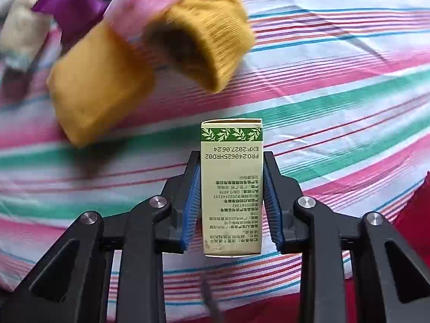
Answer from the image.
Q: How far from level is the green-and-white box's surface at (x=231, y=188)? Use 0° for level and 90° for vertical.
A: 4°
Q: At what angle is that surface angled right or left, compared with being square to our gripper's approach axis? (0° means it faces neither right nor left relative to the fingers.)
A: right by 1°
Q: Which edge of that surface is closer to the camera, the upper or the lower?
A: upper
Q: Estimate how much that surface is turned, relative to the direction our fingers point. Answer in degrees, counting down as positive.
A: -27
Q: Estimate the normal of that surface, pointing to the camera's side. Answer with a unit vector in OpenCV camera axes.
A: x=-0.05, y=0.08, z=-1.00
